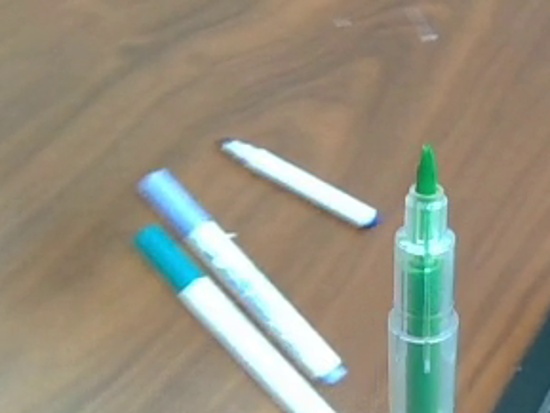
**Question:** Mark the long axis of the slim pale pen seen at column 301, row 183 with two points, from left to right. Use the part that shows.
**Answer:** column 222, row 140 and column 376, row 223

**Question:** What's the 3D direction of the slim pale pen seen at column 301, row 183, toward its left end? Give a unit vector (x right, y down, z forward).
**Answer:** [-0.88, -0.45, -0.14]

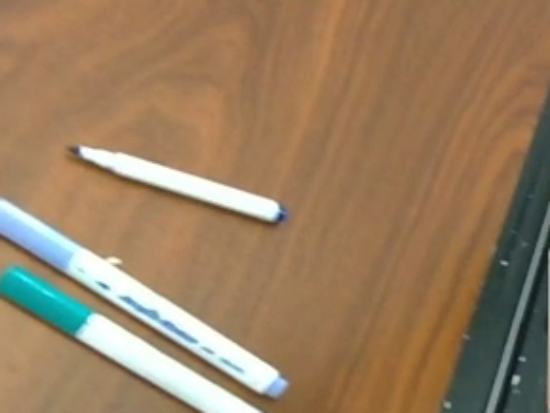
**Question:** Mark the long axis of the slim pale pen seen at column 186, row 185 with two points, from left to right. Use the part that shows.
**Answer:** column 69, row 148 and column 286, row 216

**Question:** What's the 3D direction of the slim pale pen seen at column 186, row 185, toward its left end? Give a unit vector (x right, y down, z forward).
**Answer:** [-0.93, -0.27, -0.26]

